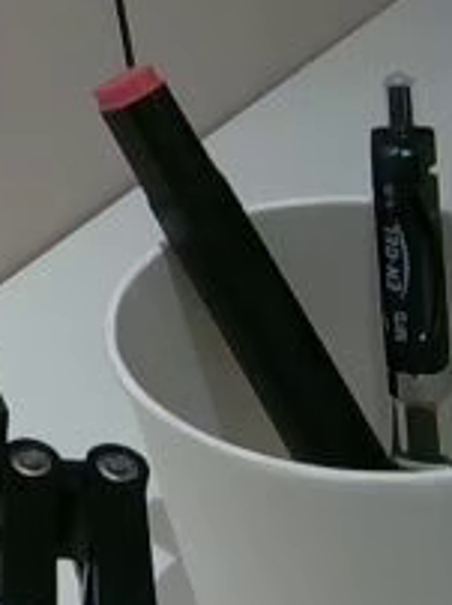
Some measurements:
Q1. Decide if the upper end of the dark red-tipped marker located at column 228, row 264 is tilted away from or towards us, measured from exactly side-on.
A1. towards us

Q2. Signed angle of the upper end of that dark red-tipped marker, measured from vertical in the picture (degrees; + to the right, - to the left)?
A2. -30

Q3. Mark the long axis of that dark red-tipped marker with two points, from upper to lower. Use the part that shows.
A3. column 119, row 75 and column 353, row 480

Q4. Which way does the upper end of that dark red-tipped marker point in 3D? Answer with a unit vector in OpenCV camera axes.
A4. x=-0.42, y=-0.86, z=-0.30

